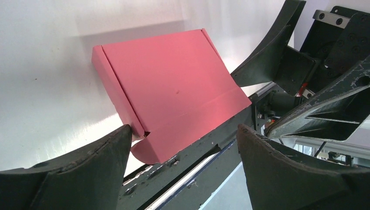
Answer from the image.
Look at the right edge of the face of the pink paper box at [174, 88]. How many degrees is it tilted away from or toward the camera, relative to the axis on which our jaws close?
28 degrees away.
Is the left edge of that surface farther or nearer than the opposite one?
Nearer.
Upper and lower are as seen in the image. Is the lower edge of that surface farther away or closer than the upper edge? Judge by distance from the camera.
Closer.
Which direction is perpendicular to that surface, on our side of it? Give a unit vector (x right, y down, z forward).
(0.46, -0.34, -0.82)
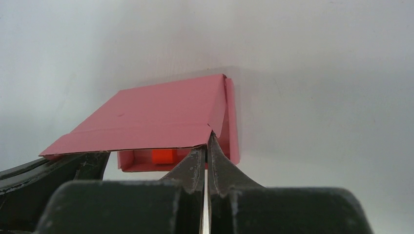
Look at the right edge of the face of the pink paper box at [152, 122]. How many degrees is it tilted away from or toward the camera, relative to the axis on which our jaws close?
11 degrees toward.
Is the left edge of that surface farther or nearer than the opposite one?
Farther.
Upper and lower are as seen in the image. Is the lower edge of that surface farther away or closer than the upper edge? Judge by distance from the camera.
Closer.
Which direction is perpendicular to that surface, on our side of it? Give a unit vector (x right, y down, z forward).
(-0.19, -0.87, -0.46)
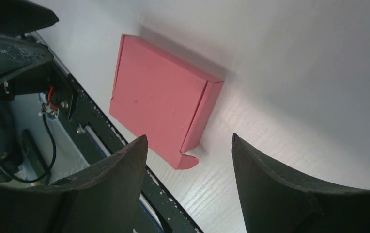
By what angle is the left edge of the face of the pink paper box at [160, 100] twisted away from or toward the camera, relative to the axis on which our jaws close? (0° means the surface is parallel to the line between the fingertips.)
35 degrees away.
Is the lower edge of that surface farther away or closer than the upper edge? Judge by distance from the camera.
Farther away.
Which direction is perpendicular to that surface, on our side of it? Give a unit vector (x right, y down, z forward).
(-0.59, 0.19, -0.78)
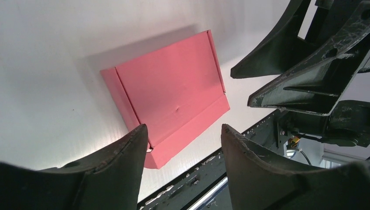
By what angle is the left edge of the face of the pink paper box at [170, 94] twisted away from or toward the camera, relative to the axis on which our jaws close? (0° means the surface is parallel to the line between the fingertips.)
41 degrees toward.
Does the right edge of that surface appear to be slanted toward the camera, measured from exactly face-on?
No.
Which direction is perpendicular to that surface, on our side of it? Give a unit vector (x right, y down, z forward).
(0.65, 0.06, -0.76)
